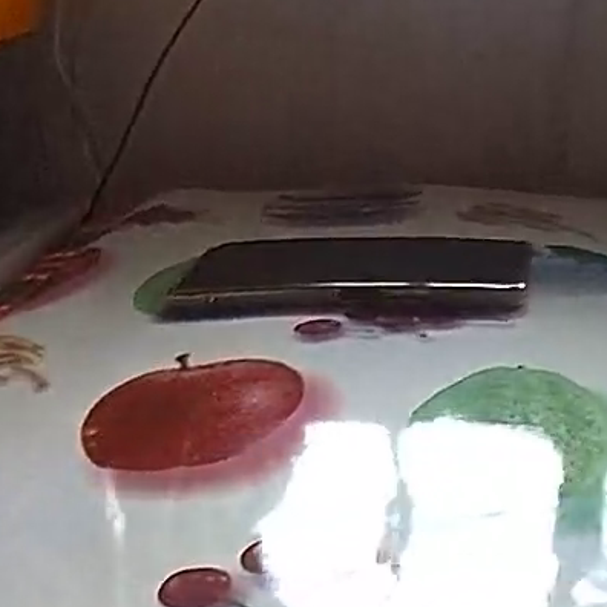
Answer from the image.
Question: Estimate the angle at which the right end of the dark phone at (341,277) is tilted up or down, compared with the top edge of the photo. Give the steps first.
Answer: Ends: right (529,283); left (154,284)
Result: 0°

